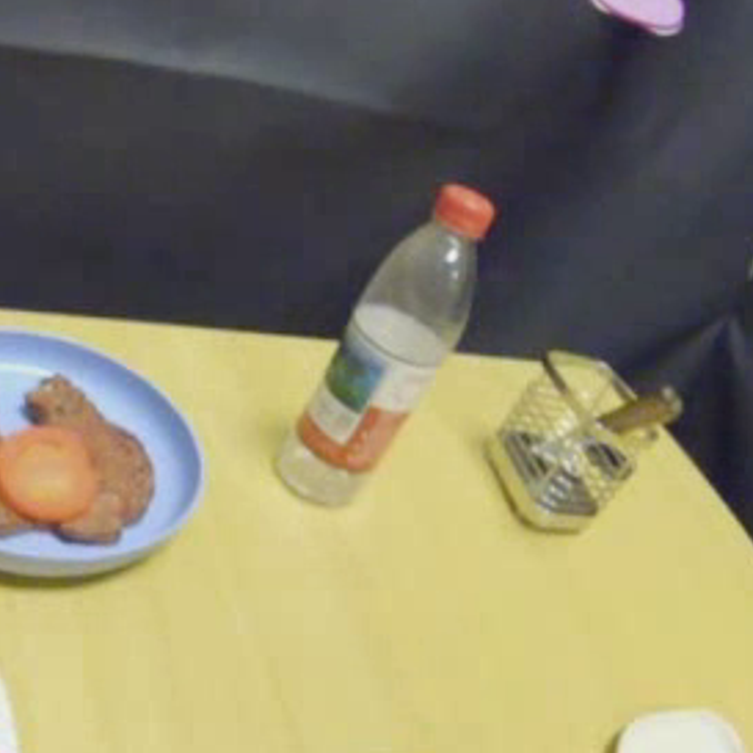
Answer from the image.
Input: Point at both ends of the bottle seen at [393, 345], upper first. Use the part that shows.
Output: [471, 189] and [300, 495]
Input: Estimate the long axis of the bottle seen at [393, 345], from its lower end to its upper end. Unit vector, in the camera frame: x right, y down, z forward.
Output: x=0.46, y=-0.83, z=-0.33
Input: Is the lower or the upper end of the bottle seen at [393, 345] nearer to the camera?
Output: Upper
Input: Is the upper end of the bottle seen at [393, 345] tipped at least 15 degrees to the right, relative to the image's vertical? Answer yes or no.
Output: Yes
